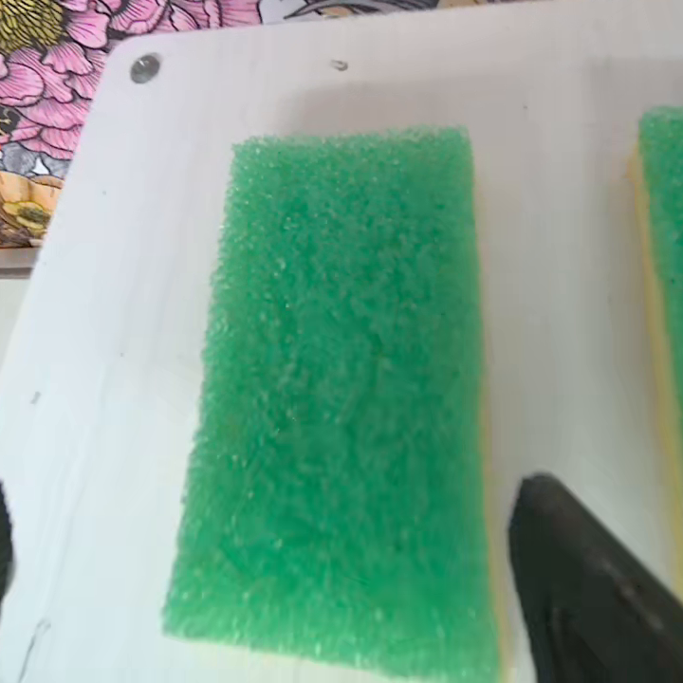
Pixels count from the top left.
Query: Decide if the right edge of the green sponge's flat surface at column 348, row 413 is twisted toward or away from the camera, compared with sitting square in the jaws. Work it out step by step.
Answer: Normal (right, down, forward): [-0.14, -0.32, -0.94]
Line between the fingertips: [0.99, -0.02, 0.13]
Result: toward
